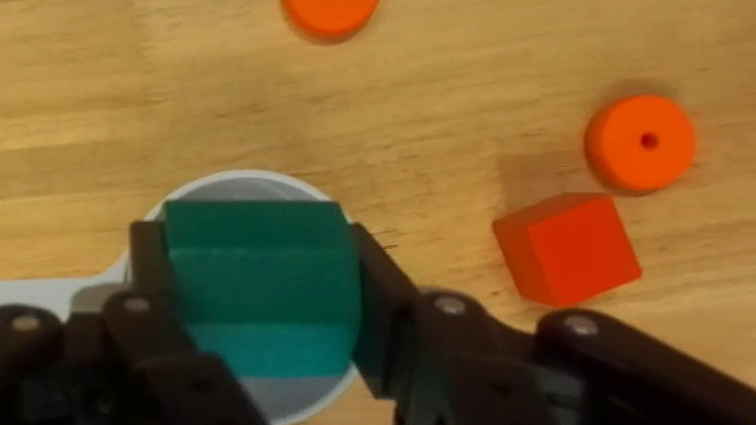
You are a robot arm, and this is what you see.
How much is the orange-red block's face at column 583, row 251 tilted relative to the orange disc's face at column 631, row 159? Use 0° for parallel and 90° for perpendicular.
1 deg
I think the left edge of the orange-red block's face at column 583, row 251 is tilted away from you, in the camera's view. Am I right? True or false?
false
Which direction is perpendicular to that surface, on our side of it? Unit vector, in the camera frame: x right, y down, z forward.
x=0.28, y=0.05, z=-0.96
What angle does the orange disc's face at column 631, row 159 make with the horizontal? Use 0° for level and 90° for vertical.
1 deg
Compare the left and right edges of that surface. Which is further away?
right
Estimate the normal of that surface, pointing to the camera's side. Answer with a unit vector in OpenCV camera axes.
x=0.28, y=0.04, z=-0.96
